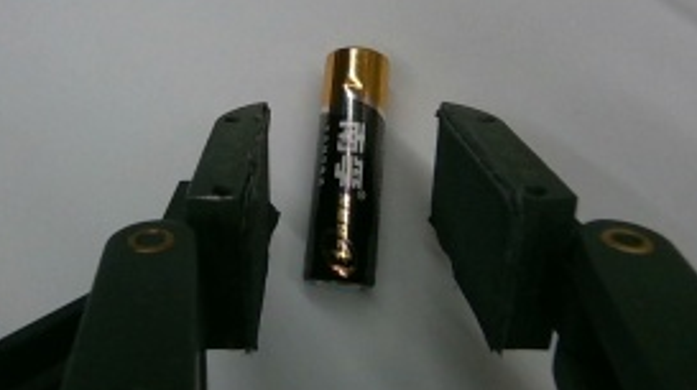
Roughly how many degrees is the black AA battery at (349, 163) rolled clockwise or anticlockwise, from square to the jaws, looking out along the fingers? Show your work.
Ends: upper (359, 47); lower (338, 283)
Axis, lower to upper (right, down, forward): [0.09, -0.97, 0.22]
Fingers: [-0.08, -0.44, 0.89]
Result: 8 degrees clockwise
